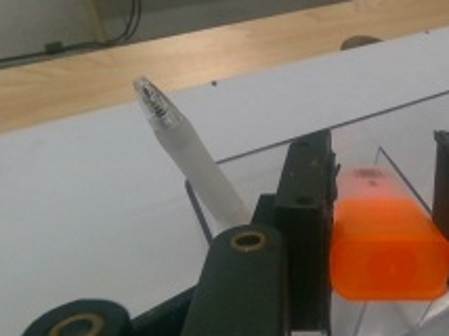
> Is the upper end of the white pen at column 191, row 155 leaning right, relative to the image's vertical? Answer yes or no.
No
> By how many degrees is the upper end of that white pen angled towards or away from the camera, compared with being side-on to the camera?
Towards the camera by 21 degrees
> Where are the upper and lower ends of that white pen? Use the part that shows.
column 138, row 78 and column 240, row 227
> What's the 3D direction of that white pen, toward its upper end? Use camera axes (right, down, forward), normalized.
(-0.49, -0.77, -0.40)
